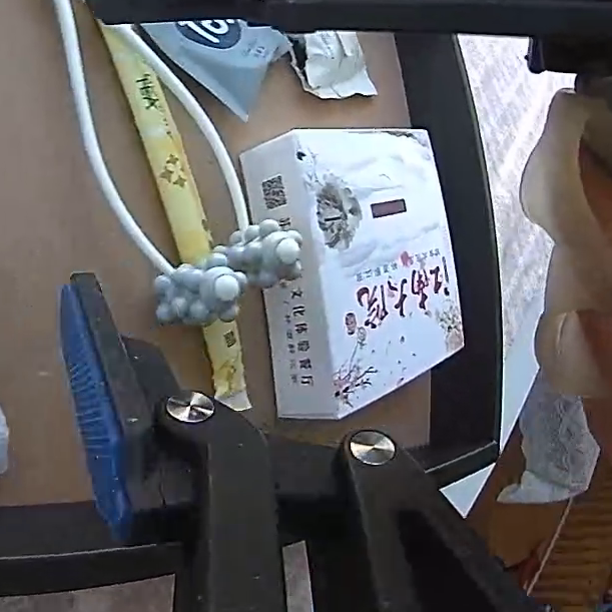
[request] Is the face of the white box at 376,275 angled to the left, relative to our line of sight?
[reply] nope
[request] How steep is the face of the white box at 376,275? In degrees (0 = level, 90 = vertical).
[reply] 5°
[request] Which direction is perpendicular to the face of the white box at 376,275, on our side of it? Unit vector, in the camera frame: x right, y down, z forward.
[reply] (0.70, -0.03, -0.71)
